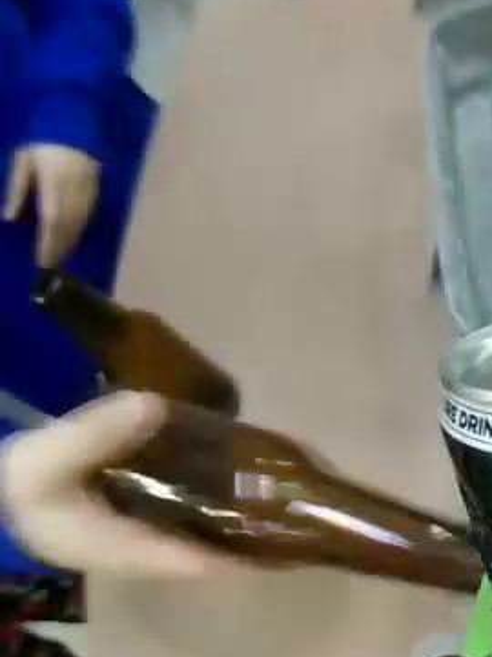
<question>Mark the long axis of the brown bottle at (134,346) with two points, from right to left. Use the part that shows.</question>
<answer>(240,405) and (32,284)</answer>
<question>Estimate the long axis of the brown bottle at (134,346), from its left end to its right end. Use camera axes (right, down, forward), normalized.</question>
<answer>[0.58, 0.40, 0.71]</answer>
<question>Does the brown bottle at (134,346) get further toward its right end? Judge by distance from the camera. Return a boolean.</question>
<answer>True</answer>
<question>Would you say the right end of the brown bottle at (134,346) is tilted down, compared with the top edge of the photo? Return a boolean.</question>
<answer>True</answer>
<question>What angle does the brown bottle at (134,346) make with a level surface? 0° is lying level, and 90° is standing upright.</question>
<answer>85 degrees</answer>
